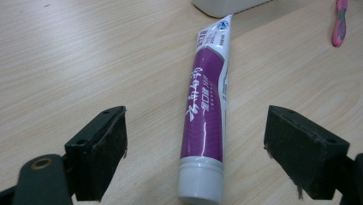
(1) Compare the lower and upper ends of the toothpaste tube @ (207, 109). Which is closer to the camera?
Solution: lower
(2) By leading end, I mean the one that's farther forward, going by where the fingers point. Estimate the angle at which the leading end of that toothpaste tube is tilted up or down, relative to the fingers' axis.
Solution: up by 36 degrees
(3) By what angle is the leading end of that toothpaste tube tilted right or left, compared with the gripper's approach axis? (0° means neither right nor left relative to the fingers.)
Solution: right by 12 degrees
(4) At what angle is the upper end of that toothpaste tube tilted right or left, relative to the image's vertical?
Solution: right by 6 degrees
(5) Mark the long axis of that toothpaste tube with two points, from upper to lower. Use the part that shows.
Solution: (216, 15) and (197, 204)
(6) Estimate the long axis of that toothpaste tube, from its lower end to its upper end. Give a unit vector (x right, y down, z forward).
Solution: (0.16, -0.80, 0.58)
